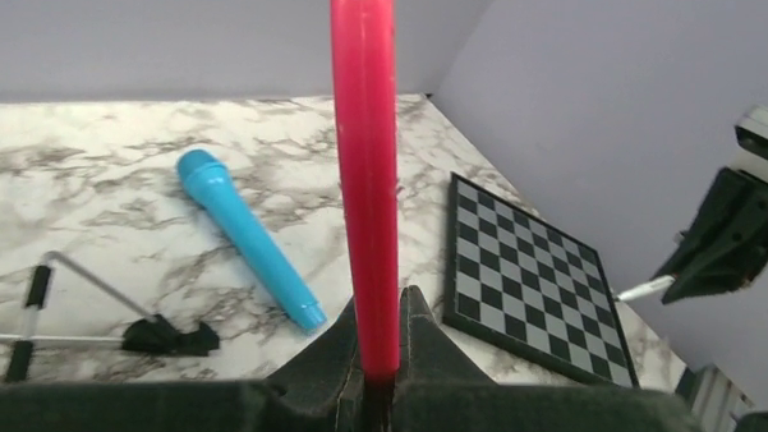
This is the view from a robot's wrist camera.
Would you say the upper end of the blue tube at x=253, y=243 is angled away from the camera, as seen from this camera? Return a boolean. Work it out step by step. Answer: Ends: upper x=185, y=153; lower x=317, y=327
Axis, lower to upper (right, down, forward): x=-0.62, y=-0.74, z=0.25
Result: True
